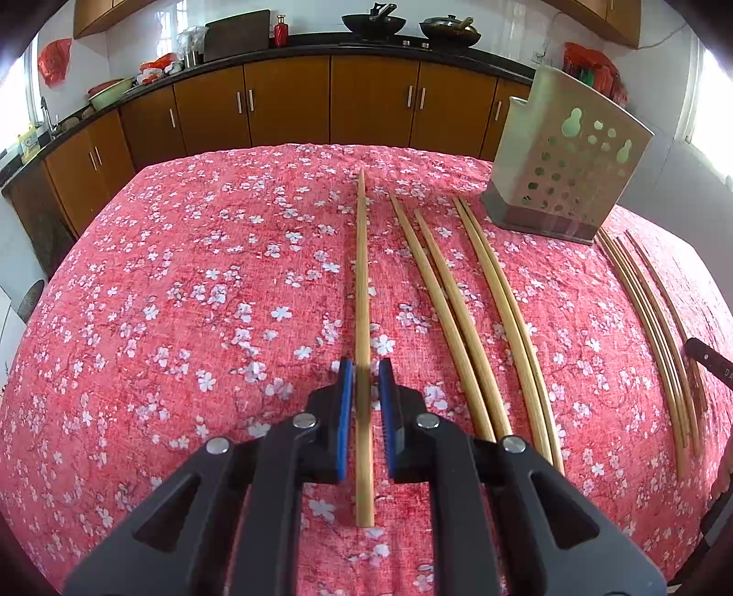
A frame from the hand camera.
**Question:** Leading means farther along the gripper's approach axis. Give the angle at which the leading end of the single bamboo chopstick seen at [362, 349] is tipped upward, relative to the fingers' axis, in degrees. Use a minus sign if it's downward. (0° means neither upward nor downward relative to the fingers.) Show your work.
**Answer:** Ends: upper [361, 169]; lower [364, 527]
Axis, lower to upper (right, down, forward): [-0.01, -0.78, 0.63]
Fingers: [-0.01, -0.26, 0.97]
Result: 36

